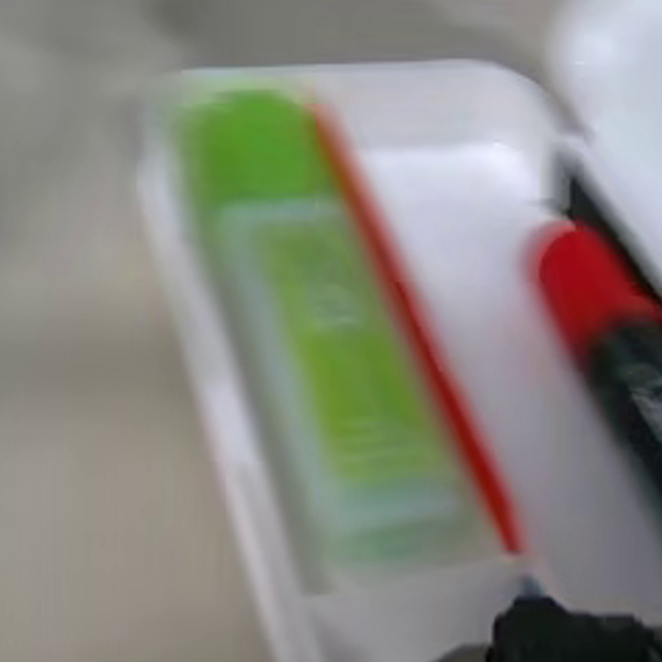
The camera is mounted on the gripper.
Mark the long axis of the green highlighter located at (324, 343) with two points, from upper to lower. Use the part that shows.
(227, 91) and (412, 571)
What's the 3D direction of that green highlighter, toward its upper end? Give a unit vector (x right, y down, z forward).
[-0.26, -0.67, 0.70]
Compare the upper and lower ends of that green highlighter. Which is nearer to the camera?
Lower.
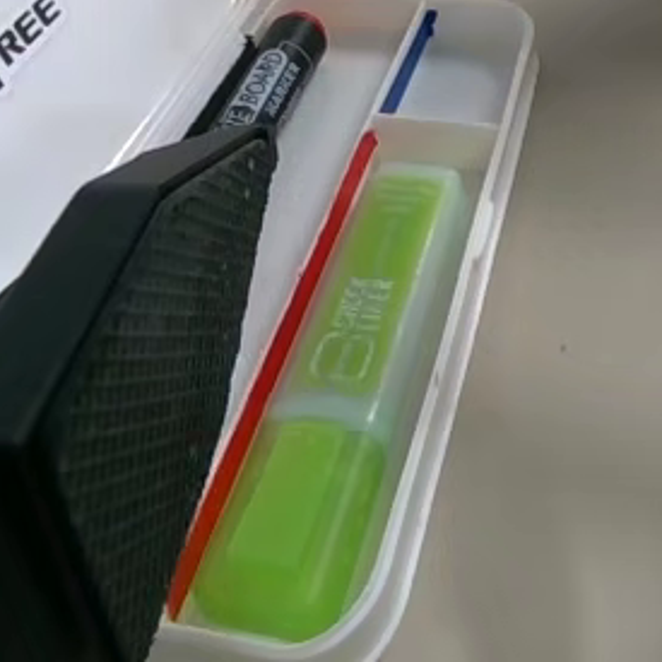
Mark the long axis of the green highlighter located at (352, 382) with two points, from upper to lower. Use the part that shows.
(430, 162) and (261, 638)
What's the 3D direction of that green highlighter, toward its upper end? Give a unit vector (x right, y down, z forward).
[0.29, -0.78, 0.55]
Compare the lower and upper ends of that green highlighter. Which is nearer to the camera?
Lower.
